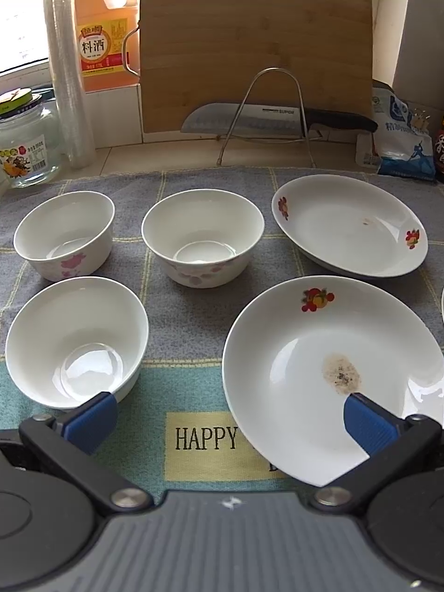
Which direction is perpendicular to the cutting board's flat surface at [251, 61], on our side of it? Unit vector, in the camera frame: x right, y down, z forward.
[0.13, 0.50, -0.86]
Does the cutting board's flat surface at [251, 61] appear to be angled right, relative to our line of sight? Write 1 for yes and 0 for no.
1
